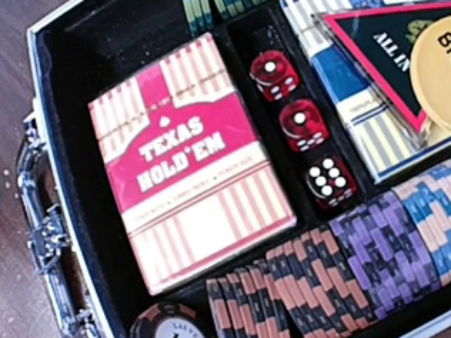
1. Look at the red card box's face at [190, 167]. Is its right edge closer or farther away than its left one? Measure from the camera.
closer
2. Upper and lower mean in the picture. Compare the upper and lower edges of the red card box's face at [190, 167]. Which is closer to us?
the lower edge
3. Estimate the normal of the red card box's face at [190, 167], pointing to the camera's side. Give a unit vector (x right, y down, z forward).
x=-0.32, y=-0.25, z=-0.92
